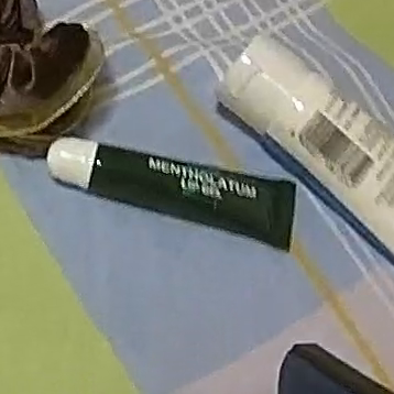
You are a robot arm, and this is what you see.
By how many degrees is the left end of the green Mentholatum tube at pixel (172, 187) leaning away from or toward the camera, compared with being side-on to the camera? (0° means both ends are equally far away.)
6 degrees toward
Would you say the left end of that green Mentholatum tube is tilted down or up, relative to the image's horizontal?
Up
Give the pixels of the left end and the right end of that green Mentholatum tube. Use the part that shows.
(46, 153) and (298, 220)
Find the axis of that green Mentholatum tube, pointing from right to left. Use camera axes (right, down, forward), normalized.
x=-0.96, y=-0.25, z=-0.14
